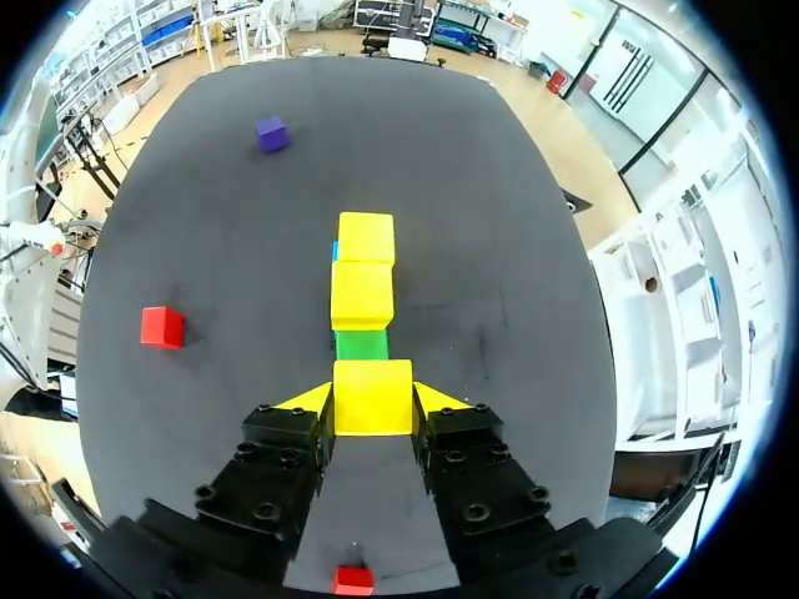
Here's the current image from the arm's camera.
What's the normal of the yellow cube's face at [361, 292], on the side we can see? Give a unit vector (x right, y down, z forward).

(0.20, -0.30, -0.93)

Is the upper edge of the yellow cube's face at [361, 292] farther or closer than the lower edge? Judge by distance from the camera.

farther

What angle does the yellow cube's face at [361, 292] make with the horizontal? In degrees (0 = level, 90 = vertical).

0 degrees

